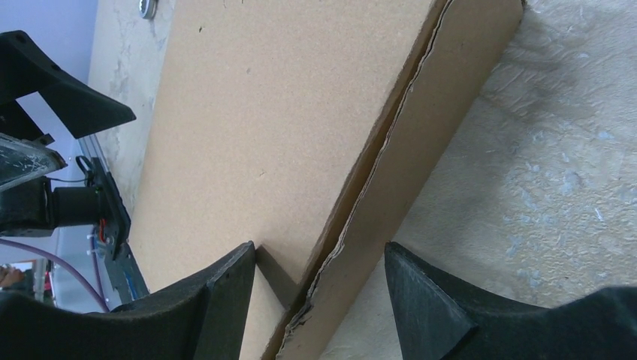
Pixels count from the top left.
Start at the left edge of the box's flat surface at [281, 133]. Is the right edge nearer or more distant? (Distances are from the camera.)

Nearer

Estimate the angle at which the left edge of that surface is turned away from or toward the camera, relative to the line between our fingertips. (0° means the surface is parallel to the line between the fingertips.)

Away from the camera by 43°

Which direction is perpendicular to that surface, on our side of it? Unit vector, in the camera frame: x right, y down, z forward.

[-0.70, 0.00, -0.72]

